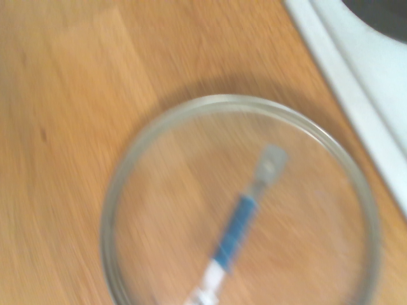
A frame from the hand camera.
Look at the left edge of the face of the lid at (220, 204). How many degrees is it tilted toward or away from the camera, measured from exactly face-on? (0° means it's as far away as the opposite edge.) Away by 3°
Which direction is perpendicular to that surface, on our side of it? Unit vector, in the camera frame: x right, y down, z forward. (-0.10, -0.12, -0.99)
